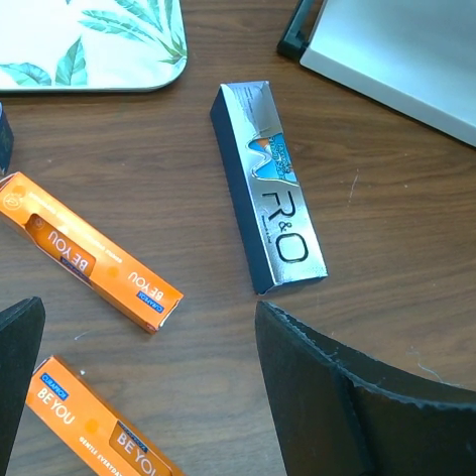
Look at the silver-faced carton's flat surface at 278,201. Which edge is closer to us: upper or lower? The lower edge
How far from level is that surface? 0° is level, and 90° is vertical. 1 degree
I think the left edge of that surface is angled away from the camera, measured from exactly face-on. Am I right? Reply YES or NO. NO
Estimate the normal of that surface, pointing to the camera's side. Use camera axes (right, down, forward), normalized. [0.29, -0.32, -0.90]
